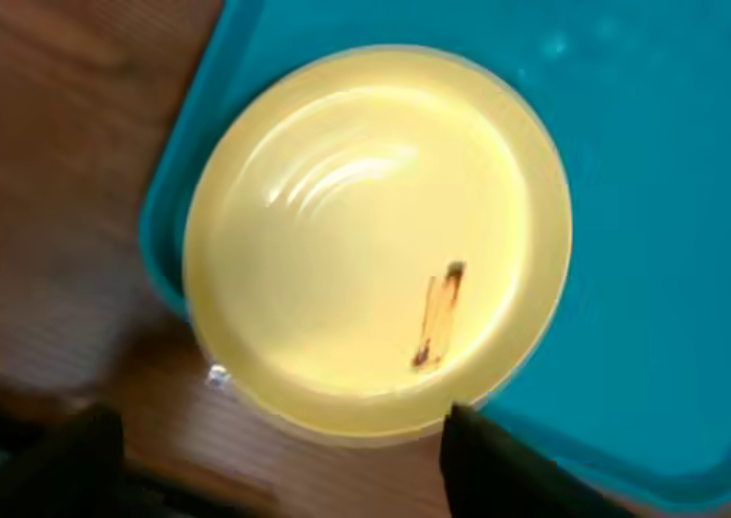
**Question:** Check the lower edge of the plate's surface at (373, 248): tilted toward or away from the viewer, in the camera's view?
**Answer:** Away from the viewer.

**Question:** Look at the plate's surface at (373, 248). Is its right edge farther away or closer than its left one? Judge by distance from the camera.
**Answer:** Farther away.

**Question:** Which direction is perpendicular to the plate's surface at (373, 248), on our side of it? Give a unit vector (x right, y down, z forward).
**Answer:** (0.26, 0.29, -0.92)

